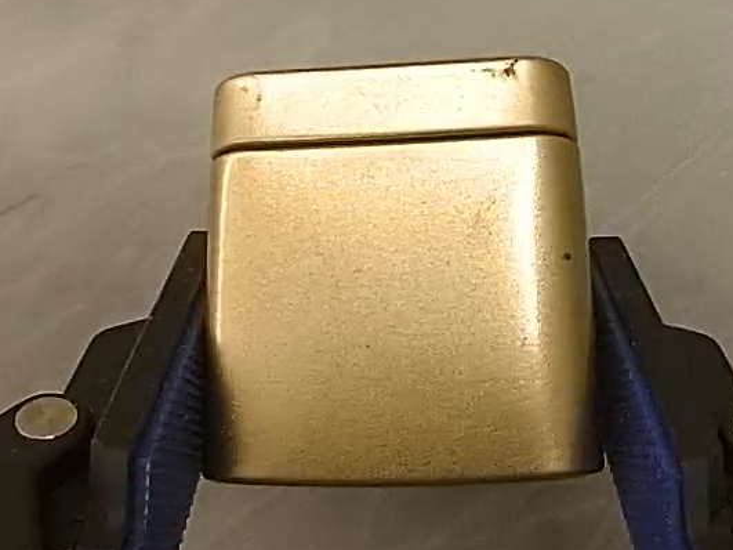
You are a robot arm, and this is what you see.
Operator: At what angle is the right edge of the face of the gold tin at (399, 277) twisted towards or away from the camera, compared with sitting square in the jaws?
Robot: 9° towards
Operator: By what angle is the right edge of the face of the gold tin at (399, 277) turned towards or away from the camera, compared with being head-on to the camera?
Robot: 8° towards
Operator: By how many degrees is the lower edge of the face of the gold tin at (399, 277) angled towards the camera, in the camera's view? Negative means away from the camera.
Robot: 7
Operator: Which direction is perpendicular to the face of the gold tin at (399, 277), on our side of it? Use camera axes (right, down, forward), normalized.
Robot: (-0.18, -0.13, -0.98)
